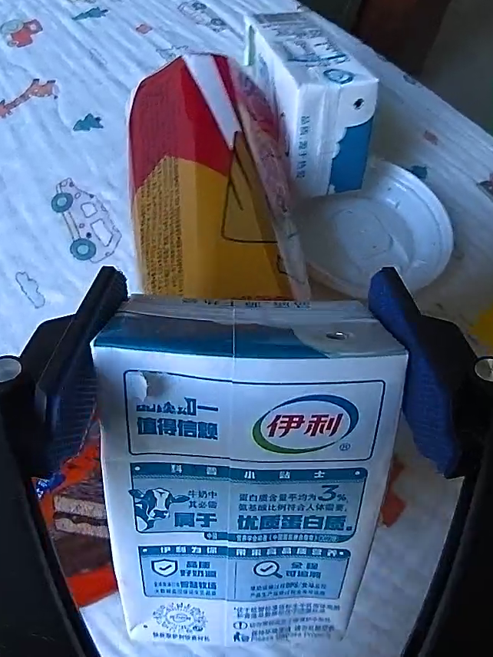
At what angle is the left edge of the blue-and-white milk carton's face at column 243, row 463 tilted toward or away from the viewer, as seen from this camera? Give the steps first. Normal (right, down, forward): [0.01, 0.26, -0.97]
Result: 0 degrees.
